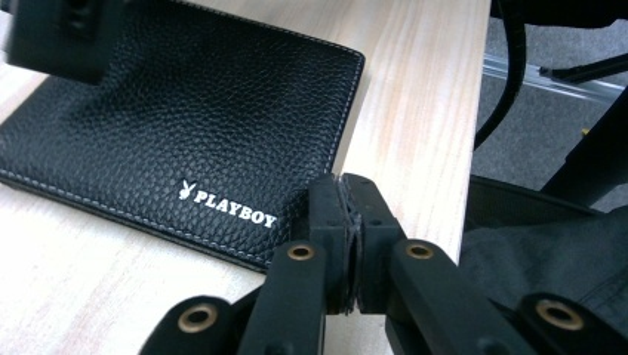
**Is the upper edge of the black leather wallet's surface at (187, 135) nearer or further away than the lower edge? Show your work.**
Normal (right, down, forward): x=0.08, y=-0.46, z=-0.89
Result: Further away

